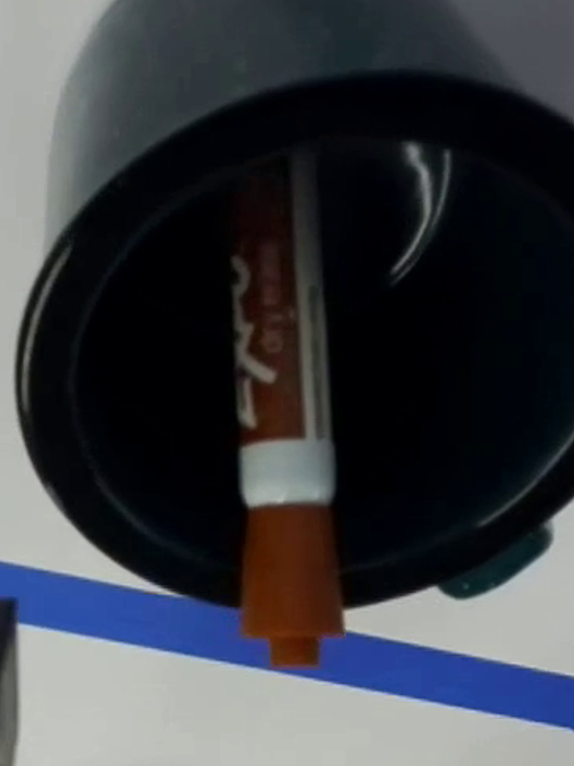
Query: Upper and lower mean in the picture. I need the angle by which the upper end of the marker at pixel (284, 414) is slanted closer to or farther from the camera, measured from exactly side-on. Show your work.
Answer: Ends: upper (271, 154); lower (296, 666)
Axis, lower to upper (right, down, forward): x=-0.06, y=-0.98, z=0.19
Result: farther by 10°
